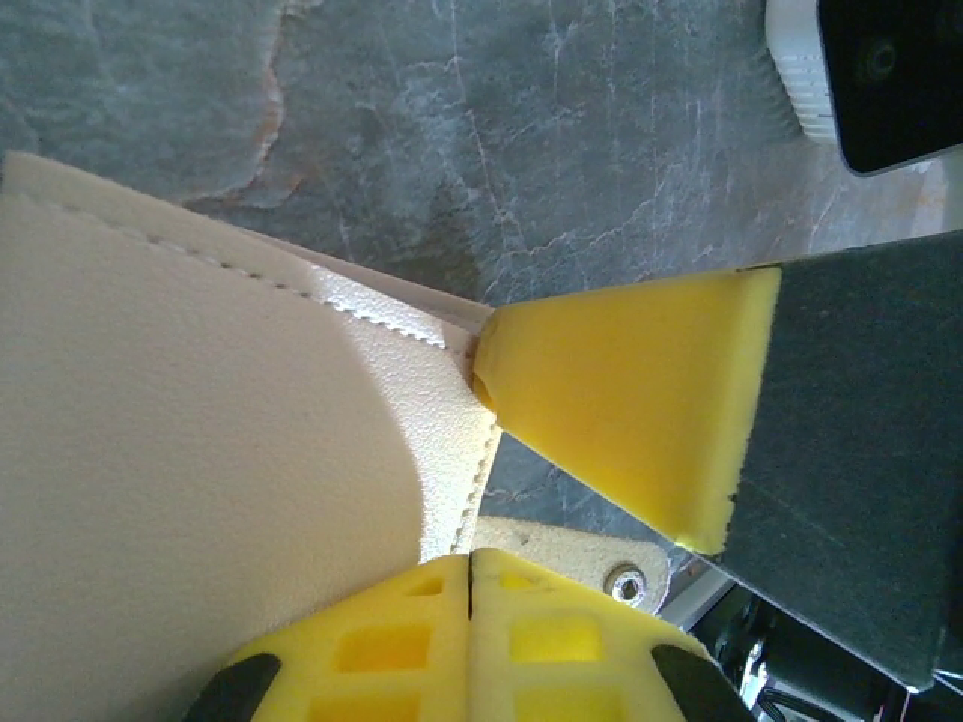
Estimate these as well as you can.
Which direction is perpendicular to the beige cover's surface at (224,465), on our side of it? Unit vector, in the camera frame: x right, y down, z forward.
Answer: [0.65, 0.10, -0.75]
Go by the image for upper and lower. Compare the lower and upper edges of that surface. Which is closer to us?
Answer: the upper edge
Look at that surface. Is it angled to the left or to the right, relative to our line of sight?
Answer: to the right
